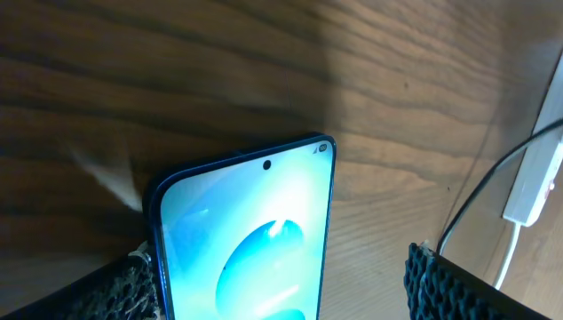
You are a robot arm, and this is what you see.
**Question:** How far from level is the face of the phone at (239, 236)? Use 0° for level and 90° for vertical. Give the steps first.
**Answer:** Normal (right, down, forward): [0.60, 0.25, -0.76]
Up: [0.58, 0.29, -0.76]
Result: 3°

